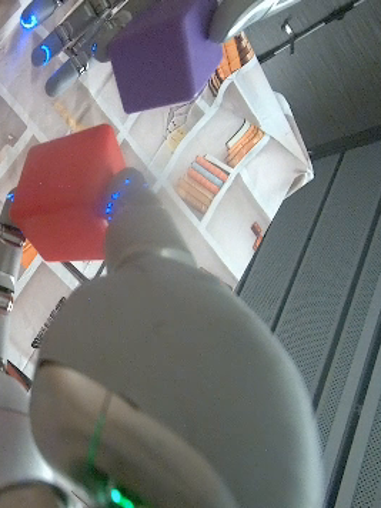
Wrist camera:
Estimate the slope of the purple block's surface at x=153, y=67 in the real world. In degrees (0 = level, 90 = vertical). 89°
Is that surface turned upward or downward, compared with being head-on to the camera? downward
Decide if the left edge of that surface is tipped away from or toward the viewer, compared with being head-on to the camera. away from the viewer
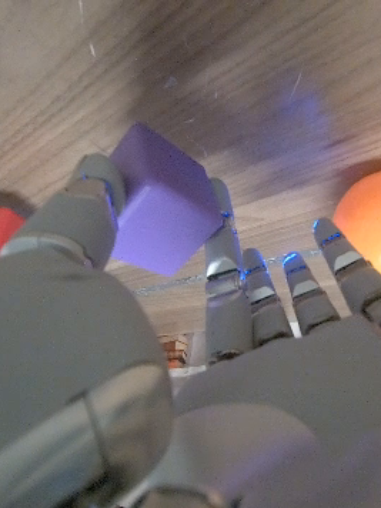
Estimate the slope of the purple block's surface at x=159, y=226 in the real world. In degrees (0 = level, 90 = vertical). 26°
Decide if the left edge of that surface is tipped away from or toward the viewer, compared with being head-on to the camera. toward the viewer
